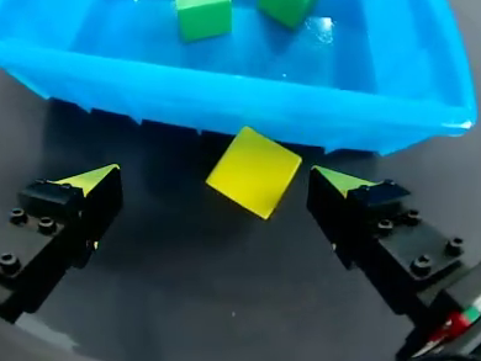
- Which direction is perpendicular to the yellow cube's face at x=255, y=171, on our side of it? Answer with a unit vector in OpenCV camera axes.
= (0.07, -0.06, -1.00)
